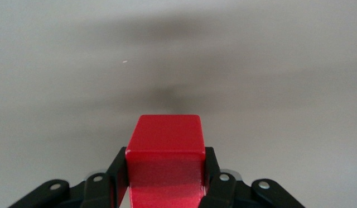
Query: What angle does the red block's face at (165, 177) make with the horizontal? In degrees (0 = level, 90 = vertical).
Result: 6°
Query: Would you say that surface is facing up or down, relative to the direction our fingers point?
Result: down
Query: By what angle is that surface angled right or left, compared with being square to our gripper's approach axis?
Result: 1° left
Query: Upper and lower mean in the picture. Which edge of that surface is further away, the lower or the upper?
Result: the lower edge
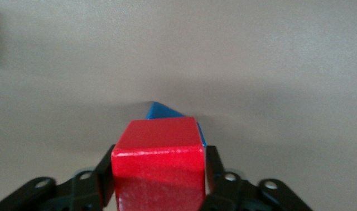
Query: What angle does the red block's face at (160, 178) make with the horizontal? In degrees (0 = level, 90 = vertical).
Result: 4°
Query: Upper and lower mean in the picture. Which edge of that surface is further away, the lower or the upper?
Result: the lower edge
